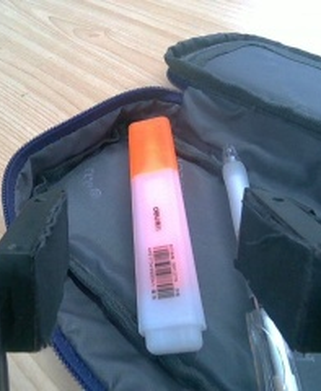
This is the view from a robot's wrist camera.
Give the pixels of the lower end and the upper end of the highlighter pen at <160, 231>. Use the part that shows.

<174, 353> and <146, 118>

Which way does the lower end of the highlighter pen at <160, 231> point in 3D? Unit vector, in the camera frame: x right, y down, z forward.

(0.10, 0.81, -0.58)

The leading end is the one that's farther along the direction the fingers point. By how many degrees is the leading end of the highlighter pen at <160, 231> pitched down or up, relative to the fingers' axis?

36° up

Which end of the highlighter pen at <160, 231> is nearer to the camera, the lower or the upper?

lower

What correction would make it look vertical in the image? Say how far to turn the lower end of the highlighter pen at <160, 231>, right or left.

turn it 7° left

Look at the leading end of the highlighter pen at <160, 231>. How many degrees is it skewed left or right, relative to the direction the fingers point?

3° left

